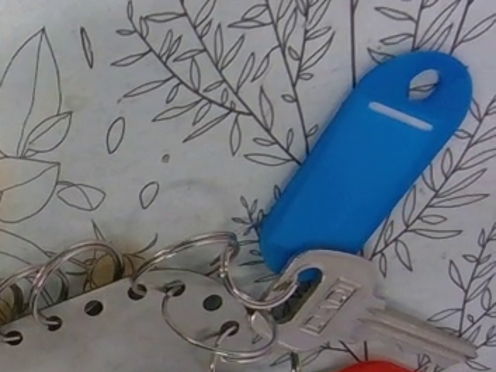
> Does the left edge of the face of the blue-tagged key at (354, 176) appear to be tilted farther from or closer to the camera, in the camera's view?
Closer.
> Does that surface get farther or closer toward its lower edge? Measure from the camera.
Farther.
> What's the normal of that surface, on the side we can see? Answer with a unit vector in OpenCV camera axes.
(0.33, 0.32, -0.89)
